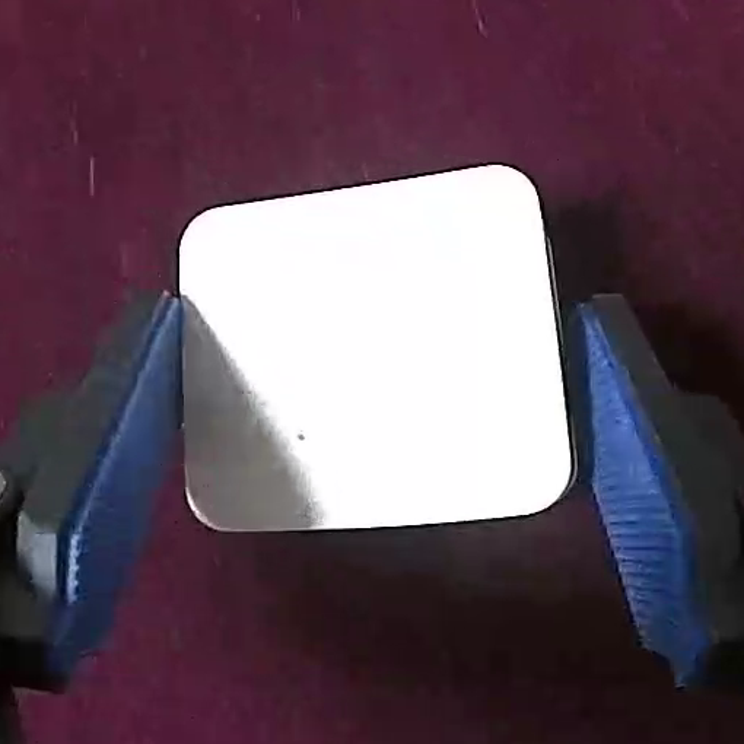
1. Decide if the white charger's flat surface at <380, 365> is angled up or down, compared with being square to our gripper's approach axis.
Up.
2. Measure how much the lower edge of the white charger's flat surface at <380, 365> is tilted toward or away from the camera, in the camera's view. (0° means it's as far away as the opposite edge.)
2° toward.
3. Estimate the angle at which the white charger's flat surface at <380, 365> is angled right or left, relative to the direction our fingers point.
16° left.
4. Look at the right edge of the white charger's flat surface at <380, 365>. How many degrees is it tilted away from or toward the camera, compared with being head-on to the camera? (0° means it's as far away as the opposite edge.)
13° toward.
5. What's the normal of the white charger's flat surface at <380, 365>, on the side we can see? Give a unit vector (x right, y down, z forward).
x=-0.23, y=-0.03, z=-0.97
